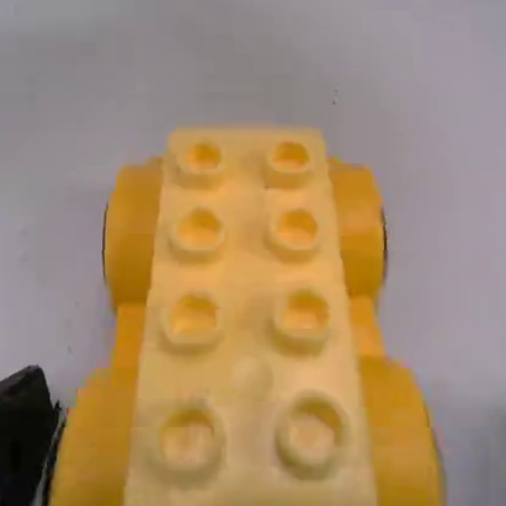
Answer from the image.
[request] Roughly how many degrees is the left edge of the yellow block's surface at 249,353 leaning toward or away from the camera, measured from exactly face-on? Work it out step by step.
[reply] Normal (right, down, forward): (0.03, -0.53, -0.85)
Result: 2° toward.
